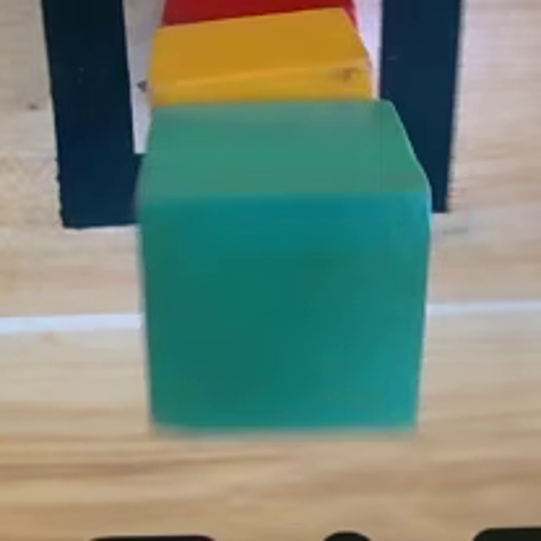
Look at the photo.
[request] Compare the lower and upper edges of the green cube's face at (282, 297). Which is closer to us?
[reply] Upper
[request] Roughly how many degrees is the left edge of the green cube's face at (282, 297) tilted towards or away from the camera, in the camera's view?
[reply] 4 deg towards
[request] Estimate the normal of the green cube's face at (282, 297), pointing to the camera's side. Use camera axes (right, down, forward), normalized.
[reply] (0.05, 0.47, -0.88)
